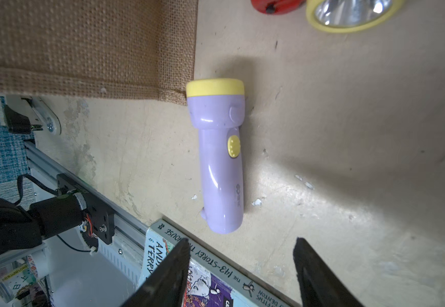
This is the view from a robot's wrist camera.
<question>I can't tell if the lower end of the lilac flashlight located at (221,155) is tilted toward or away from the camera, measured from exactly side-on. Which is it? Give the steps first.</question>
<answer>Ends: lower (228,233); upper (214,78)
Axis, upper to lower (right, down, forward): (0.09, 0.95, 0.29)
Result: away</answer>
